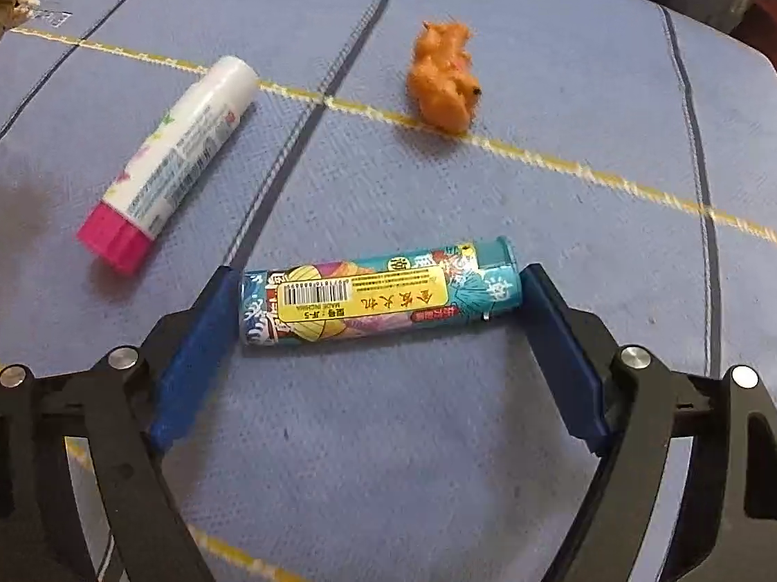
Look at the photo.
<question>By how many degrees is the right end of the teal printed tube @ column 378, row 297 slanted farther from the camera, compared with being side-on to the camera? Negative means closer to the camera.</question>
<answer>1</answer>
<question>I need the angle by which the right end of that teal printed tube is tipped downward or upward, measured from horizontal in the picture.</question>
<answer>8° upward.</answer>
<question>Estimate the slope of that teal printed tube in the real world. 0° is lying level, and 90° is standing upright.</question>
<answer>1°.</answer>
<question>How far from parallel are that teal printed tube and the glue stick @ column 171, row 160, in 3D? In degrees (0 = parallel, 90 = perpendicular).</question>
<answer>57°.</answer>
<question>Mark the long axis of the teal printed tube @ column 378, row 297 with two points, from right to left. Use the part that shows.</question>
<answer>column 519, row 271 and column 236, row 312</answer>
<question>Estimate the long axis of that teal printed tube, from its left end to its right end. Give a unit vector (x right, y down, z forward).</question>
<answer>[0.99, -0.15, 0.04]</answer>
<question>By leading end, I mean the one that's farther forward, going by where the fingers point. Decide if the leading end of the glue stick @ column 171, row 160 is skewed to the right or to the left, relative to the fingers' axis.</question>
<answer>To the right.</answer>
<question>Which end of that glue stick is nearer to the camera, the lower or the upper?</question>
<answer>The lower end.</answer>
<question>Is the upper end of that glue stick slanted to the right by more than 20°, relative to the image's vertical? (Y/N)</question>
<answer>Y</answer>
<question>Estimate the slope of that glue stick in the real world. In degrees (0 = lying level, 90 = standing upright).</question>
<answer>0°.</answer>
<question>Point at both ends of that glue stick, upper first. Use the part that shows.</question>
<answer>column 249, row 66 and column 100, row 259</answer>
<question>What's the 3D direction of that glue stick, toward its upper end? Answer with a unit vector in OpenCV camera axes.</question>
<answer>[0.41, -0.87, 0.28]</answer>
